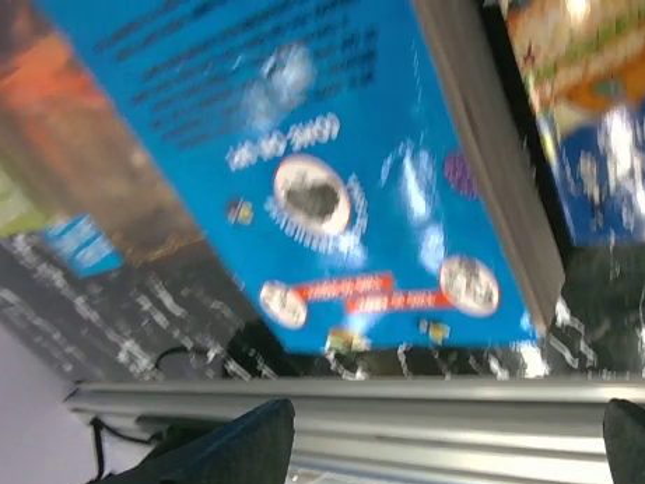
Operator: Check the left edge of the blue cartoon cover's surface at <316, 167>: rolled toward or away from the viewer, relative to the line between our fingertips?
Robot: Away
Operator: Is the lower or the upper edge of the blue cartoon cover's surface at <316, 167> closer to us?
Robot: Upper
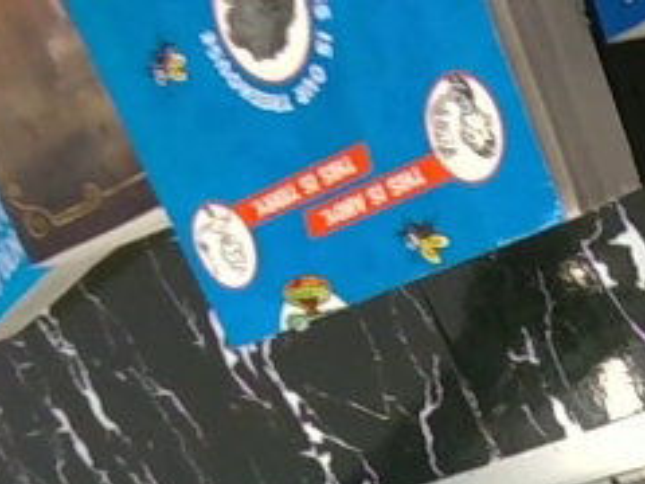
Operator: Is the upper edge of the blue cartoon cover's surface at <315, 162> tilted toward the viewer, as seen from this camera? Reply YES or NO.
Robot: YES
